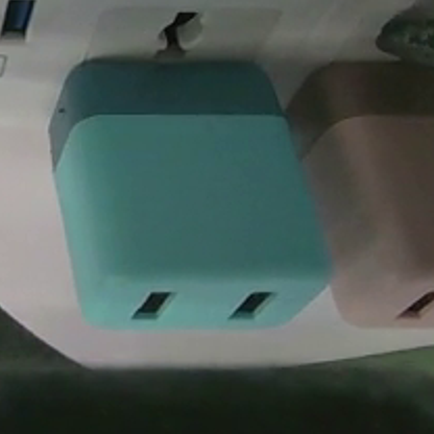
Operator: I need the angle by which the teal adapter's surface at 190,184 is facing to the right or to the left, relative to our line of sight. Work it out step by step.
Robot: Normal (right, down, forward): x=0.33, y=-0.34, z=-0.88
Result: to the right by 19°
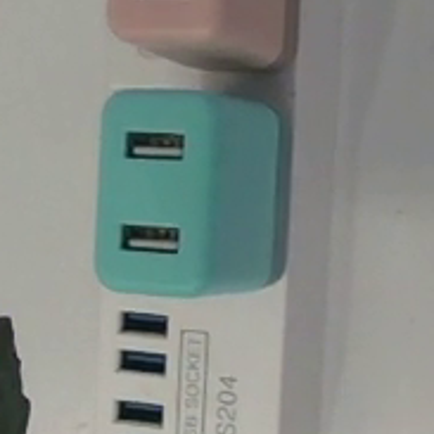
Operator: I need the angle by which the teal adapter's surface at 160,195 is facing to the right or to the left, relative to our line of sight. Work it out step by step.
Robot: Normal (right, down, forward): x=-0.39, y=-0.01, z=-0.92
Result: to the left by 26°
